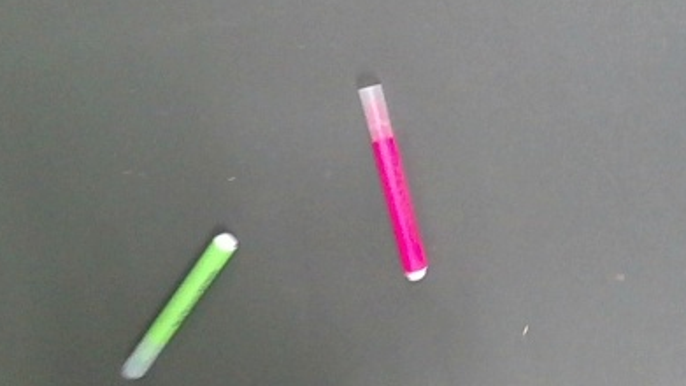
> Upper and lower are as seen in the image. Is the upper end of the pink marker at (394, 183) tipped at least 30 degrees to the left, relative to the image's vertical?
No.
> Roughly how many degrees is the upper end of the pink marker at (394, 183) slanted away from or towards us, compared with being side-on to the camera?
Towards us by 5 degrees.
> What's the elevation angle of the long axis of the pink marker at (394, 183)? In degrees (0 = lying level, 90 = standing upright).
3 degrees.
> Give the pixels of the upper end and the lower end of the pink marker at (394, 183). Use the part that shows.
(369, 85) and (419, 280)
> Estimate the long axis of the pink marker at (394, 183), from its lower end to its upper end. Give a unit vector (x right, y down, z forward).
[-0.25, -0.96, -0.08]
